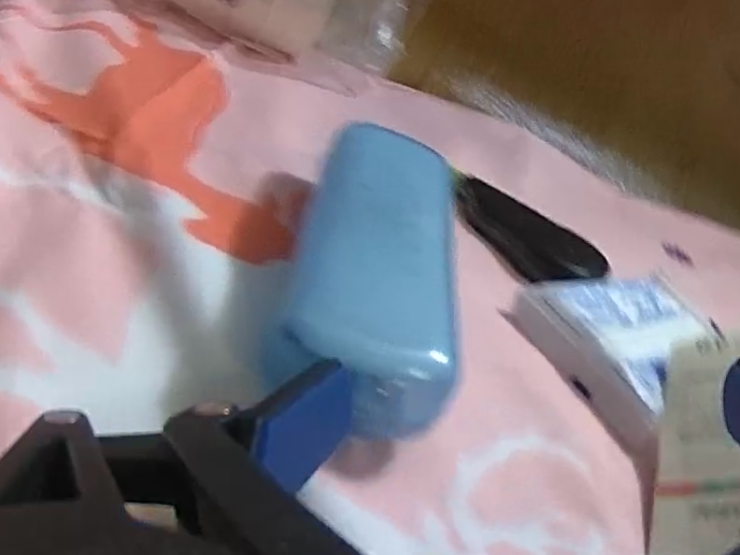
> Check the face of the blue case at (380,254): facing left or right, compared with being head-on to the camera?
Right.
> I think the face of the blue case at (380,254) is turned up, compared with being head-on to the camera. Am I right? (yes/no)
Yes.
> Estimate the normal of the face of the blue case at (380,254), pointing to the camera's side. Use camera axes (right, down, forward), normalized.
[0.34, -0.74, -0.57]
